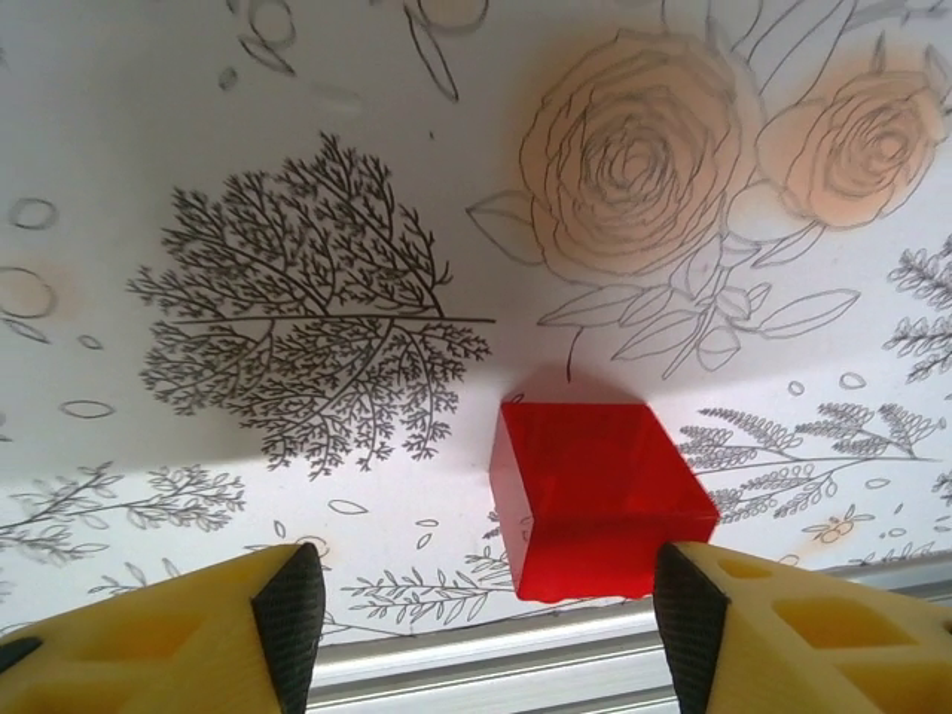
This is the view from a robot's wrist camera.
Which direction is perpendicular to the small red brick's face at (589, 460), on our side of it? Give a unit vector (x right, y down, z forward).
(0.10, -0.82, -0.57)

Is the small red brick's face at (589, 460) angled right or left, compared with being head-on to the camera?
Right.

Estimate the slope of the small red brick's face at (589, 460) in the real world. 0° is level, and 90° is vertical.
85°.

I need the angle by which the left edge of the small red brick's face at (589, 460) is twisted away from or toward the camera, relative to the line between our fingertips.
Toward by 7°.

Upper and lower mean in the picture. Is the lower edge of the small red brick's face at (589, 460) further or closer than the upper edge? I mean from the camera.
Closer.

